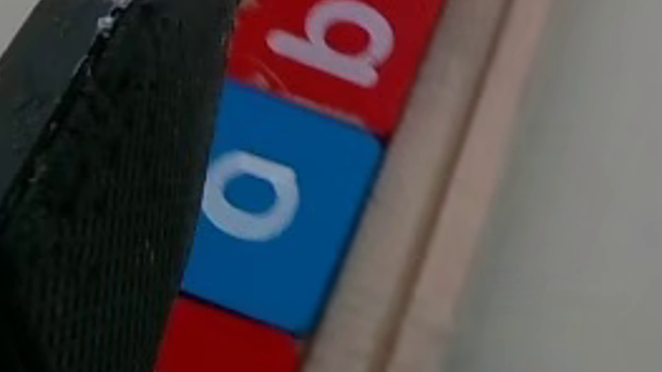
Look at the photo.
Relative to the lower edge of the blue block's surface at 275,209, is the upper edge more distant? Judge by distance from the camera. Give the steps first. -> Normal (right, down, forward): x=0.06, y=-0.26, z=-0.96
Result: Yes.
